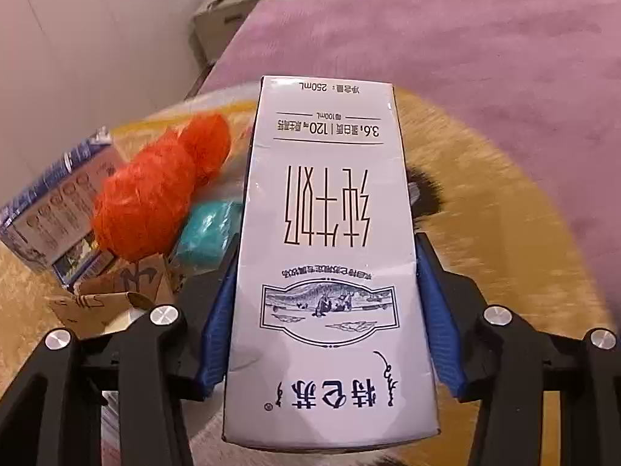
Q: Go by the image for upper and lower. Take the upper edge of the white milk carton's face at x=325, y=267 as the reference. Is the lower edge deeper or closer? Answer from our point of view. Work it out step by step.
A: Normal (right, down, forward): x=0.09, y=-0.44, z=-0.89
Result: closer
